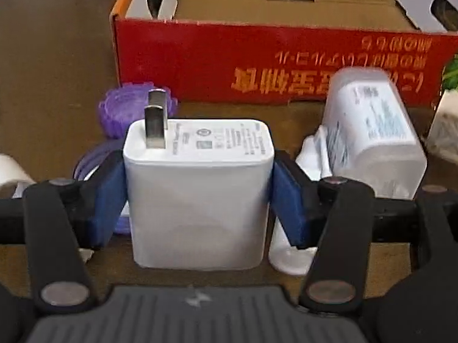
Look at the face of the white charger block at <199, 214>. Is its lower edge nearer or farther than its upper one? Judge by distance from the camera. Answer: farther
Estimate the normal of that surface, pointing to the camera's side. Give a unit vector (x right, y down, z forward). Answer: x=0.04, y=0.53, z=-0.85
